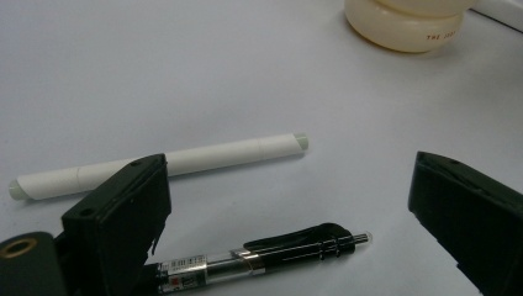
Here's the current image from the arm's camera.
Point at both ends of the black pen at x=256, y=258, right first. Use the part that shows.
x=369, y=231 and x=132, y=286
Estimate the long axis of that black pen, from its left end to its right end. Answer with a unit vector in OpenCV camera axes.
x=0.96, y=-0.13, z=0.24
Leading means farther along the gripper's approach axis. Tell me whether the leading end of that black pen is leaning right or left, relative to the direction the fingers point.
Right.
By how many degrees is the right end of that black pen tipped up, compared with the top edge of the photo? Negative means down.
13
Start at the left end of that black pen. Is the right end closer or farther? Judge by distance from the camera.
Farther.
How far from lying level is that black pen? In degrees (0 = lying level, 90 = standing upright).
2°.
